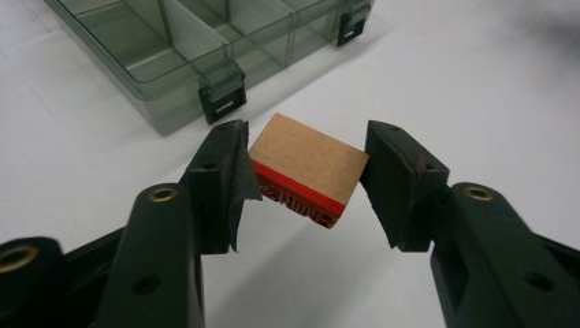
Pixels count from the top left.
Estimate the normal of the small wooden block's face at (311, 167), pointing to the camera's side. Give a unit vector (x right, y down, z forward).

(0.08, -0.44, -0.89)

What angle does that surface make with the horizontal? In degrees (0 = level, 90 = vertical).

6 degrees

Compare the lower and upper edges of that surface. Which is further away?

the upper edge

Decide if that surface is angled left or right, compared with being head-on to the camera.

right

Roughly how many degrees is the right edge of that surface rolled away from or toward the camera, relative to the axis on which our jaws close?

away from the camera by 5 degrees

